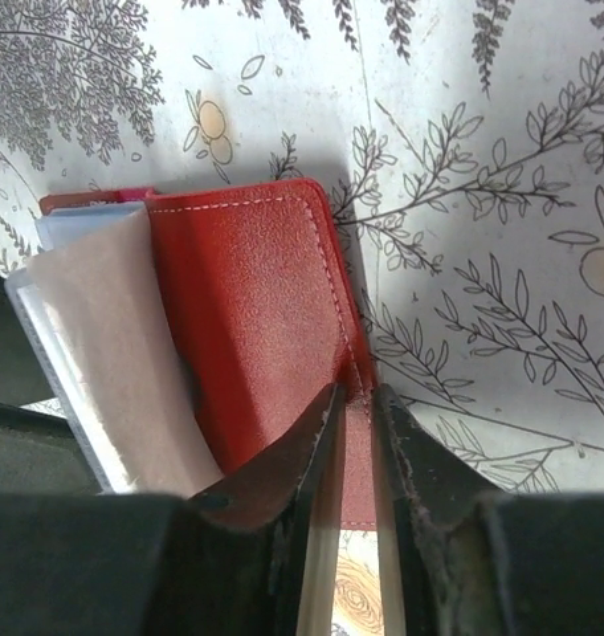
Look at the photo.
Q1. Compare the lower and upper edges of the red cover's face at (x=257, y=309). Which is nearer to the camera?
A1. the upper edge

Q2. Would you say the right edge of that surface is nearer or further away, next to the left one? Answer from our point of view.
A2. nearer

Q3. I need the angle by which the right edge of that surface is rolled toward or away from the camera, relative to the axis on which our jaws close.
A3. 25 degrees toward the camera

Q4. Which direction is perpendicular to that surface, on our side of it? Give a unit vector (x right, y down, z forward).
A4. x=-0.50, y=0.42, z=-0.76

